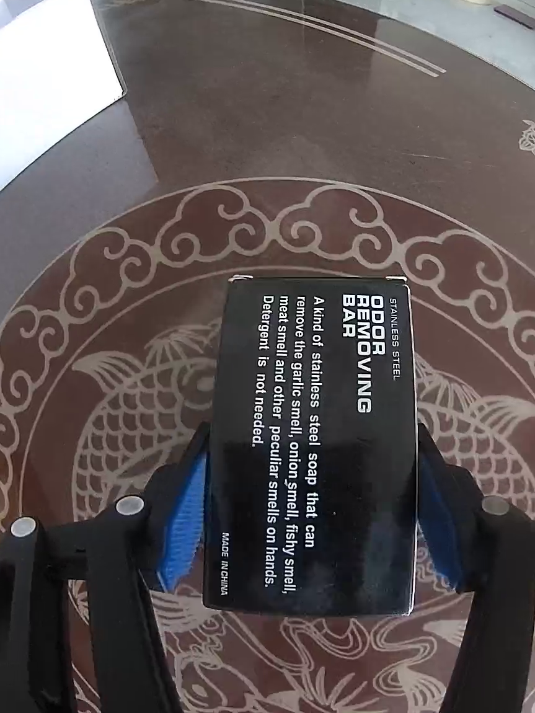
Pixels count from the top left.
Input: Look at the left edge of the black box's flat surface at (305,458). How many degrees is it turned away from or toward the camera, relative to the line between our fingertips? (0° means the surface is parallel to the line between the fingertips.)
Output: 1° away from the camera
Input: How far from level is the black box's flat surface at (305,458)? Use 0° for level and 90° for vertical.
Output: 2°
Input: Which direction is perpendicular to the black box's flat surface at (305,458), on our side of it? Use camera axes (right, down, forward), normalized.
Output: (-0.12, -0.32, -0.94)
